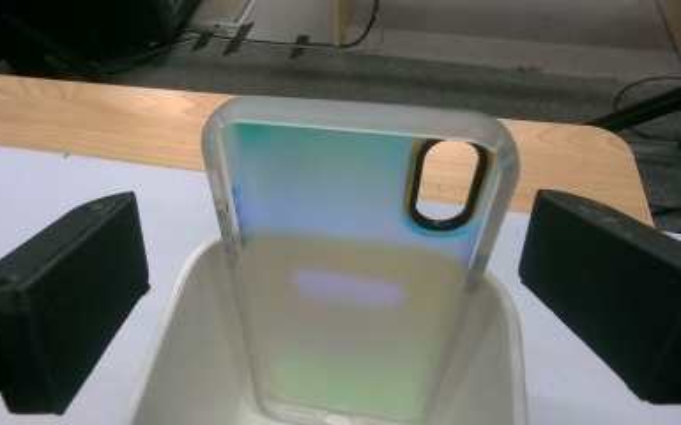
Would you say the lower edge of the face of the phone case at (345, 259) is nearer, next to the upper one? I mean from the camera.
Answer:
no
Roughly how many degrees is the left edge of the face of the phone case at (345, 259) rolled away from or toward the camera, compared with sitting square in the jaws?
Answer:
9 degrees away
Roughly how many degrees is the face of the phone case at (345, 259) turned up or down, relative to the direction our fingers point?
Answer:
19 degrees down
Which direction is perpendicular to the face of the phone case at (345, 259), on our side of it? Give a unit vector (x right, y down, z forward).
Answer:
[-0.09, 0.59, -0.80]
